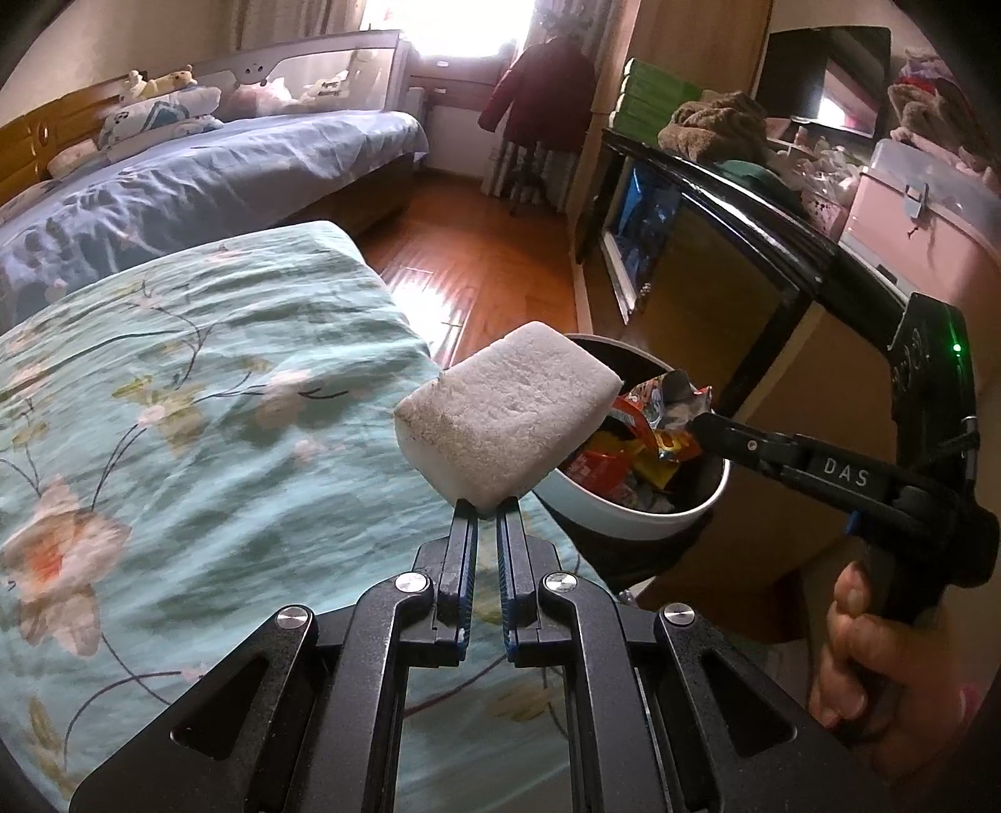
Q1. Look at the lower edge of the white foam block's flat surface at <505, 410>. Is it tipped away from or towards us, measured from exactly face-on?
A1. Towards.

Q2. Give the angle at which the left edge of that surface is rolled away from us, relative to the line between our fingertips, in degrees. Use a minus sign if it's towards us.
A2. -5

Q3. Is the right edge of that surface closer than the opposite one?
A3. No.

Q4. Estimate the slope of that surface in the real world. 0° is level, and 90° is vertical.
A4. 6 deg.

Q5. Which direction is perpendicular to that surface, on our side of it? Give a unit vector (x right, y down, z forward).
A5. (0.13, -0.63, -0.77)

